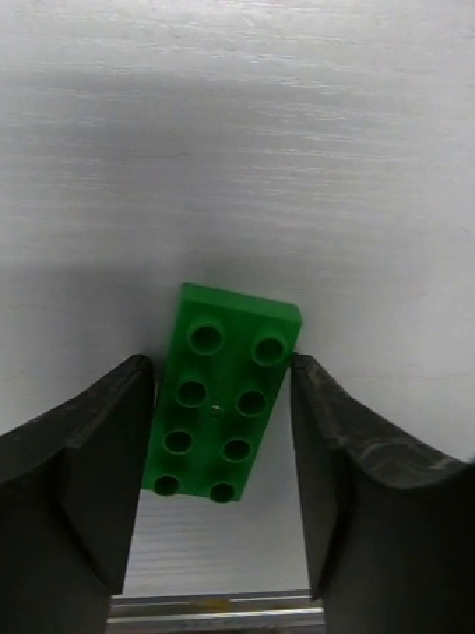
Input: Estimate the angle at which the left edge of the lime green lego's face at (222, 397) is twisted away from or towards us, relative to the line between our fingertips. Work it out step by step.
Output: Normal (right, down, forward): [0.03, 0.47, -0.88]
Line between the fingertips: [1.00, 0.00, -0.01]
Result: 2° towards
